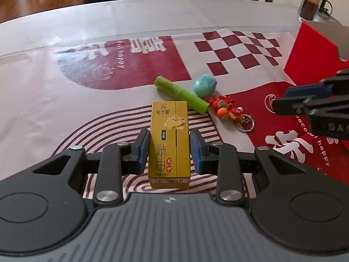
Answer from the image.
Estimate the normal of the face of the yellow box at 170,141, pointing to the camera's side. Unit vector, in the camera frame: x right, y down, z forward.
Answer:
[-0.03, -0.58, -0.82]
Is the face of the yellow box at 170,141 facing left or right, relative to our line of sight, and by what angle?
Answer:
Left by 3°.
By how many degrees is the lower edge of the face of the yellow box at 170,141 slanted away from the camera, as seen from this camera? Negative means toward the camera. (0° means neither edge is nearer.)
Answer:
-32
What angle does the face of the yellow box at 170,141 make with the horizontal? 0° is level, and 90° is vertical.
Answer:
8°.
